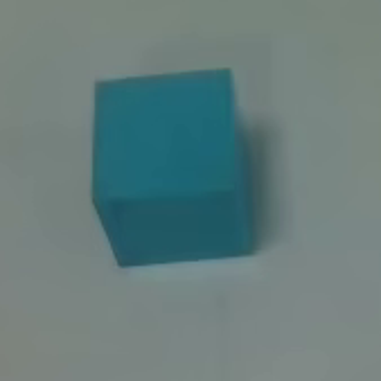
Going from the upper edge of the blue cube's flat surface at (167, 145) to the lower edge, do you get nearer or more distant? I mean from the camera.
Nearer.

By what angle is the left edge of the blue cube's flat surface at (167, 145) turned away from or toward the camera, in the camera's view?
Away from the camera by 10°.

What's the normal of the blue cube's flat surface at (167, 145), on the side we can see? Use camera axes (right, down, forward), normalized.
x=-0.13, y=-0.51, z=-0.85

